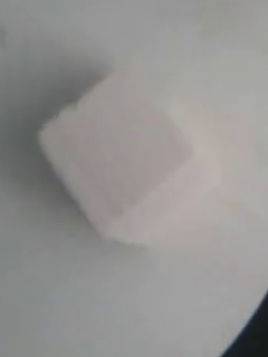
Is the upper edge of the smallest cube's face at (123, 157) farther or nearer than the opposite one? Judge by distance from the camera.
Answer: farther
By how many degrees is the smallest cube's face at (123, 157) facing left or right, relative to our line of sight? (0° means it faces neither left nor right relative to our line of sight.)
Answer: left by 23 deg
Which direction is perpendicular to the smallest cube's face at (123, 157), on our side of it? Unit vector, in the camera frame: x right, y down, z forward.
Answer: (-0.38, -0.16, -0.91)
